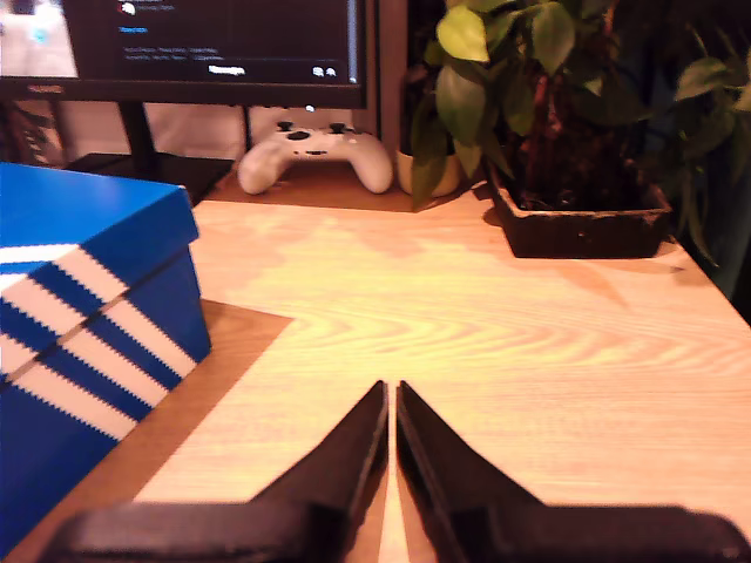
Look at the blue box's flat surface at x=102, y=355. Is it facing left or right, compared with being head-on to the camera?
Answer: Right
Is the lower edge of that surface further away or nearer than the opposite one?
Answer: Further away
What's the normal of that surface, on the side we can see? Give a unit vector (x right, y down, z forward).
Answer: x=0.94, y=0.22, z=-0.28
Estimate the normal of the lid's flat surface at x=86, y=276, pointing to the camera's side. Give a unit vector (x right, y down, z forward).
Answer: x=0.93, y=0.16, z=-0.33
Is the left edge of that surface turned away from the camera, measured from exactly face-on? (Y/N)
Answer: N
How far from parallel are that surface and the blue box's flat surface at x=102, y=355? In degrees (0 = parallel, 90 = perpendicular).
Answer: 4 deg
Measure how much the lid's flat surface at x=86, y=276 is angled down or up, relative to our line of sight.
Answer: 12 deg down
